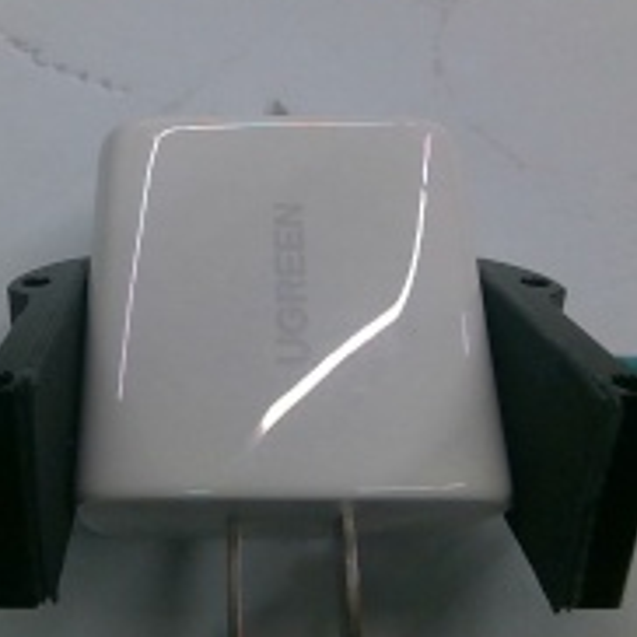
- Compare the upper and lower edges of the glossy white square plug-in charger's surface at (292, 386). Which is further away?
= Upper.
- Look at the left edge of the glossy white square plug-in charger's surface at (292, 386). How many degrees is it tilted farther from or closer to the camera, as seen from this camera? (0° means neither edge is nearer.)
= Closer by 6 deg.
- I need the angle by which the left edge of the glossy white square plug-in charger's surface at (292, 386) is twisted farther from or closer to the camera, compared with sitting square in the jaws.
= 0 deg.
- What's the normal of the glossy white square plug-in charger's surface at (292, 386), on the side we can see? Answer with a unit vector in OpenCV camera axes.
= x=0.13, y=-0.31, z=-0.94
